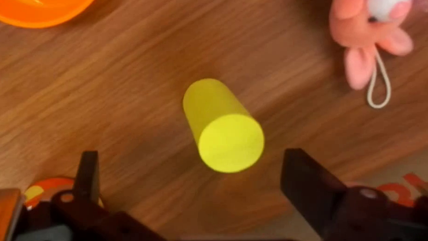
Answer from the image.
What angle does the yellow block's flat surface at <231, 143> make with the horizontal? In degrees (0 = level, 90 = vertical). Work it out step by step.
Normal (right, down, forward): [0.17, 0.32, -0.93]
Up: [0.19, 0.37, -0.91]
Result: 4 deg.

